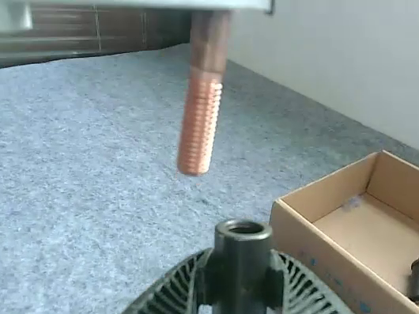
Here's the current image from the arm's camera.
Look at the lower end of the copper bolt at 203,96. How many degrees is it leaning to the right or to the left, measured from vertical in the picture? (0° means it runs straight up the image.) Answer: To the left by 7°
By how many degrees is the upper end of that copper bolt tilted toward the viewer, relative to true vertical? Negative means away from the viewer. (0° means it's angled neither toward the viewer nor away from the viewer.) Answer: -13
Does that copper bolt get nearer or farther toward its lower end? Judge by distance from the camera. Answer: Farther
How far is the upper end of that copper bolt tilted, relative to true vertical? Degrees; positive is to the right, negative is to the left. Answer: 6
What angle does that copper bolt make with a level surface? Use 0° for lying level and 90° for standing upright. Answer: 76°
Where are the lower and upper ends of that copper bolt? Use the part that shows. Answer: 193,175 and 214,7
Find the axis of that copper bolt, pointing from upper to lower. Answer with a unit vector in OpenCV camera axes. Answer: [-0.14, 0.94, 0.31]
